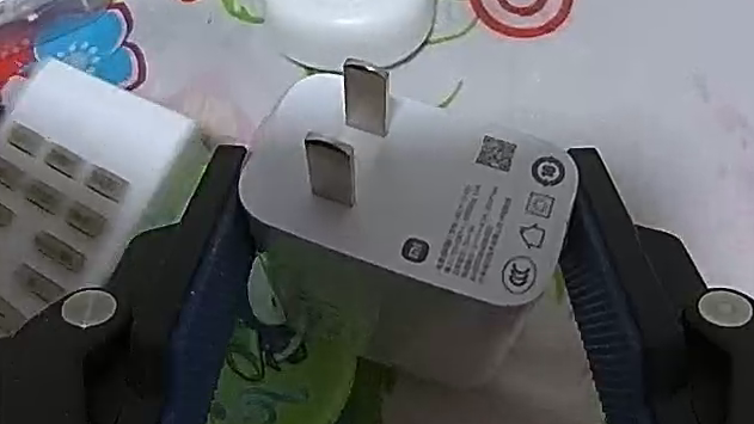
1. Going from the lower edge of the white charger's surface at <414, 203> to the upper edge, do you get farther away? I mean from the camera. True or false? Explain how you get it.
Normal (right, down, forward): [-0.05, -0.38, -0.92]
Result: true
